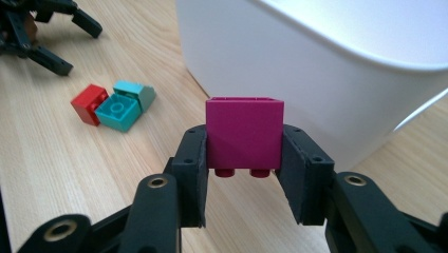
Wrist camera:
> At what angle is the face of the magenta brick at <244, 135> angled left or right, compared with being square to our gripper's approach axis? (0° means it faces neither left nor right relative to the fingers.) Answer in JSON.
{"direction": "left", "degrees": 3}
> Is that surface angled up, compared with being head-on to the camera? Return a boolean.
false
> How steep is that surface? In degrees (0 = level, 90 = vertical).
49°
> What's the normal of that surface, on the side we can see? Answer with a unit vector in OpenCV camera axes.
(-0.05, 0.17, -0.98)
